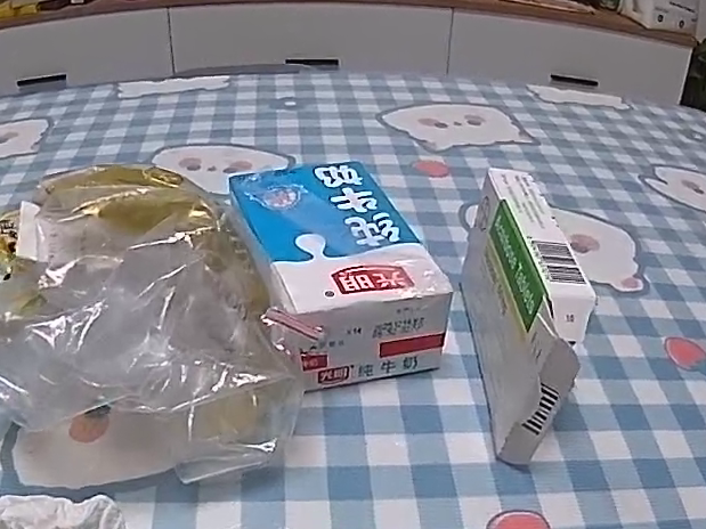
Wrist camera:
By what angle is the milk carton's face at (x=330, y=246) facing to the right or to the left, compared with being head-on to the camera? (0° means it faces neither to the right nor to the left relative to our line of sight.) To the right by 3 degrees.
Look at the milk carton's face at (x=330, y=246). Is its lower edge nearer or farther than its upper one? Nearer.
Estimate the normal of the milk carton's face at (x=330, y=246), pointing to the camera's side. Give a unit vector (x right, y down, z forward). (0.05, -0.81, -0.58)
